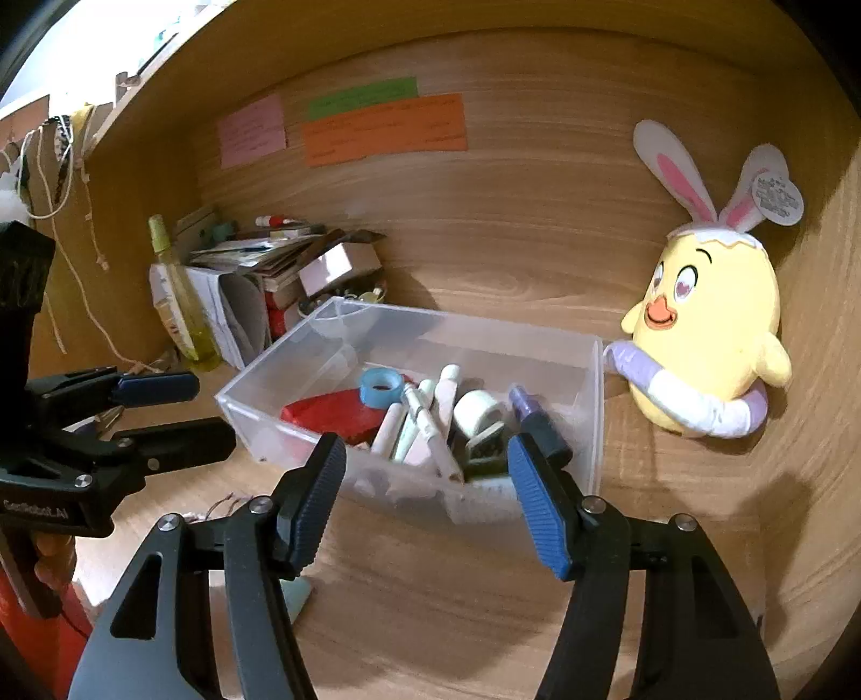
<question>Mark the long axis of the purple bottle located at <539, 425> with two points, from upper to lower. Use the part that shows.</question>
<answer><511, 386> and <565, 465></answer>
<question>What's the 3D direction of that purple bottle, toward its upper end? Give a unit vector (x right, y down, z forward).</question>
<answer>[-0.18, -0.44, 0.88]</answer>
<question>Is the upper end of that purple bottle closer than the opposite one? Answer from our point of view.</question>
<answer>No.</answer>
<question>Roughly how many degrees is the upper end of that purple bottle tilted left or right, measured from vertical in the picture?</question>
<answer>34 deg left.</answer>
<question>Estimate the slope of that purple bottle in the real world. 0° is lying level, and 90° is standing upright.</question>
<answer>7 deg.</answer>
